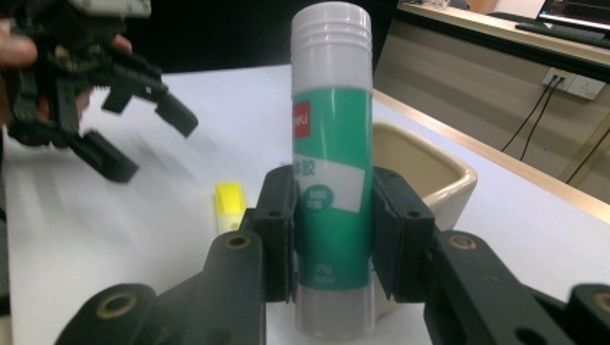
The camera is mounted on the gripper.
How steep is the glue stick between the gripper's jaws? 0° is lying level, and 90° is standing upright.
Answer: 53°.
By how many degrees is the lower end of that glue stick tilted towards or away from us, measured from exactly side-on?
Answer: Towards us by 2°.
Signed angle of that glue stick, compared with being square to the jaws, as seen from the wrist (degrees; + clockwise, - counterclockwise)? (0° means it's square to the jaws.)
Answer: 0
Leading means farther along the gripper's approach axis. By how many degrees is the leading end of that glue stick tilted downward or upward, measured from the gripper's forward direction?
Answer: Upward by 71°.
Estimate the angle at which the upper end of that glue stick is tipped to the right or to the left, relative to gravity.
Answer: To the left by 16°.
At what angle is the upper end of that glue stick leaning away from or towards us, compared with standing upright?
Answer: Away from us by 35°.
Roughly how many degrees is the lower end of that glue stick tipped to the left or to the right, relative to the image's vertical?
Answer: 0°.
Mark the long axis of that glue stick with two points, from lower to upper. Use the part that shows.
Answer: <333, 337> and <331, 3>
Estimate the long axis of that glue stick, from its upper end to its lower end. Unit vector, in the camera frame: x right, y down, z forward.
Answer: x=0.00, y=1.00, z=-0.02
